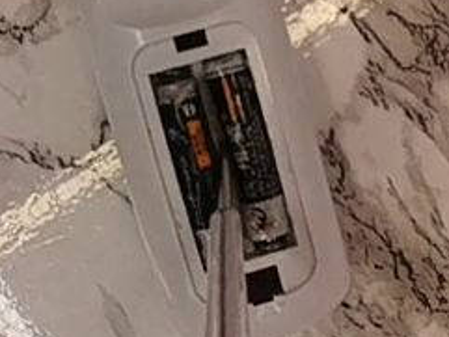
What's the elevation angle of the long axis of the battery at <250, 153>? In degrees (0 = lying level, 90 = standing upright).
1°.
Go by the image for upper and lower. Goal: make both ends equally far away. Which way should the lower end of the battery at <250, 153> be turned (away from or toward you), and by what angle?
Turn it toward me by 8°.
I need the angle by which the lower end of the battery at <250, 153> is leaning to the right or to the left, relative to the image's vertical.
Right by 14°.
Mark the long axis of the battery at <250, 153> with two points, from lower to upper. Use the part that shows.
<274, 251> and <226, 54>
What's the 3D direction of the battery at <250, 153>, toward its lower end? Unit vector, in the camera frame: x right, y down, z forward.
[0.24, 0.96, 0.14]
